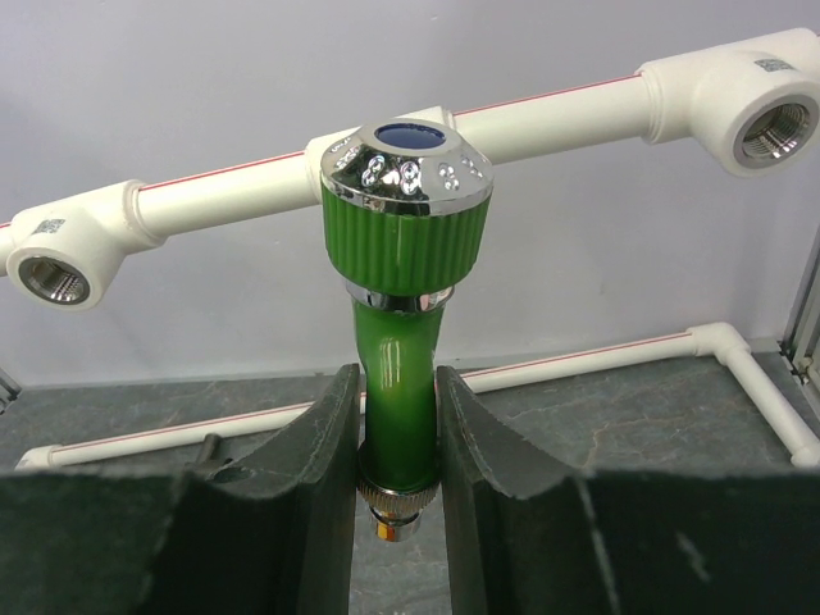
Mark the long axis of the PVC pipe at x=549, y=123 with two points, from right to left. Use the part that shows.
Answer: x=650, y=104 and x=458, y=141
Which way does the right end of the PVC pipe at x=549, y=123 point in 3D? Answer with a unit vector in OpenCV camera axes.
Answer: (0.98, -0.17, -0.09)
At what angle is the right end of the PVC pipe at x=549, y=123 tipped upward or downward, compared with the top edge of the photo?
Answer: 11 degrees upward
